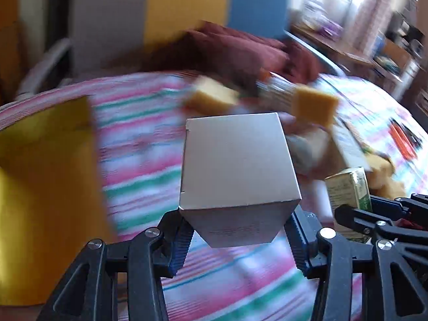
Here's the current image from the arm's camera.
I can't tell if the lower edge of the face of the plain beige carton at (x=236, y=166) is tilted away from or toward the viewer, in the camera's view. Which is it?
toward the viewer
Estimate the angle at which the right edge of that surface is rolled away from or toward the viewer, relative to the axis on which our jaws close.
4 deg toward the viewer
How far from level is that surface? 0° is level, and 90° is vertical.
15 deg
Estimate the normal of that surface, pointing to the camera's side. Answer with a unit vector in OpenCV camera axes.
x=-0.15, y=-0.54, z=-0.83
